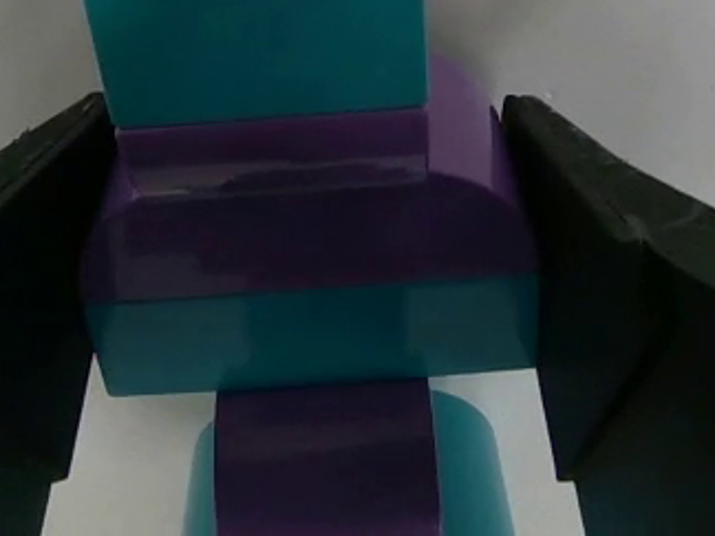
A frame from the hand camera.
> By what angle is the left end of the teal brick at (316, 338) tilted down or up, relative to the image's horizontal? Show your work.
Ends: left (85, 353); right (541, 322)
Result: down by 4°
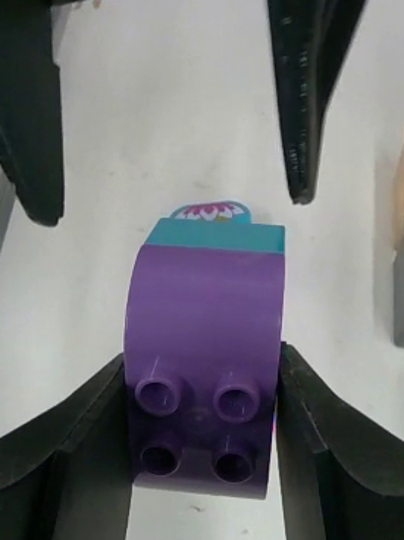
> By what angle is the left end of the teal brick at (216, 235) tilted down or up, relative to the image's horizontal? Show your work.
Ends: left (146, 230); right (284, 240)
Result: up by 4°
